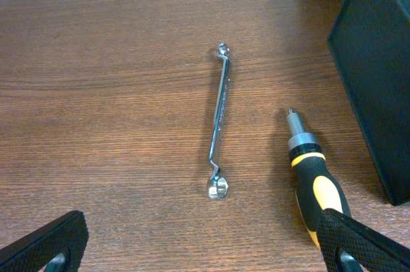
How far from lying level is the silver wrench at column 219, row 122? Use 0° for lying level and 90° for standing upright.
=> 2°
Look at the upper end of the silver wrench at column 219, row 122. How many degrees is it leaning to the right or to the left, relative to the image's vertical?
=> 6° right
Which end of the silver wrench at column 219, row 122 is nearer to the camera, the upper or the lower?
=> lower
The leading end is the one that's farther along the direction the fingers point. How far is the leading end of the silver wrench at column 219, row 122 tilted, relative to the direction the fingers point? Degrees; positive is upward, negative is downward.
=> 37
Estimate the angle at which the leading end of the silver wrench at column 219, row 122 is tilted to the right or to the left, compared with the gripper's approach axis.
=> 8° right
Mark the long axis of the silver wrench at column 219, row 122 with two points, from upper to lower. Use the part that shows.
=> column 227, row 43 and column 211, row 198
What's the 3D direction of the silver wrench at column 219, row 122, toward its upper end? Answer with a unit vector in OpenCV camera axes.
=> (0.12, -0.88, 0.45)
